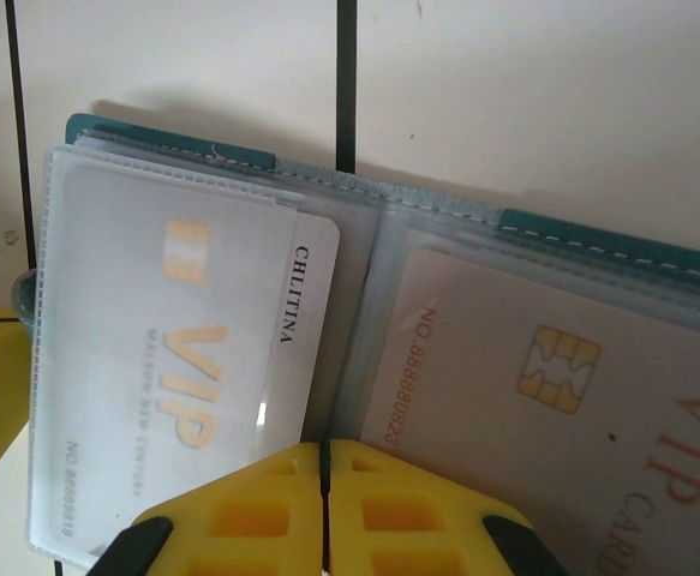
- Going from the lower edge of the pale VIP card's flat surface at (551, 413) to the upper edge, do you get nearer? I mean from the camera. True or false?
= True.
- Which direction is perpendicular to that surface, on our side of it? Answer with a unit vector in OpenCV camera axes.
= (-0.39, 0.13, -0.91)
